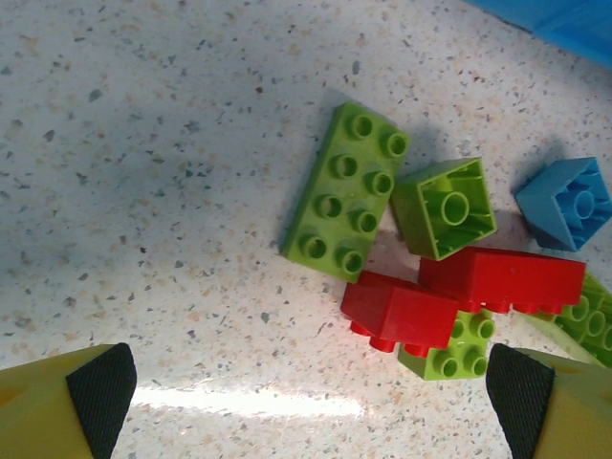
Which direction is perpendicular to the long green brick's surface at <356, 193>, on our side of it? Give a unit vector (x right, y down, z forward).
(0.32, 0.10, -0.94)
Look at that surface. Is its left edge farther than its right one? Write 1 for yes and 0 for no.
0
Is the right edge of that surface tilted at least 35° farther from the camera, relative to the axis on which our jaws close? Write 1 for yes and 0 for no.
0
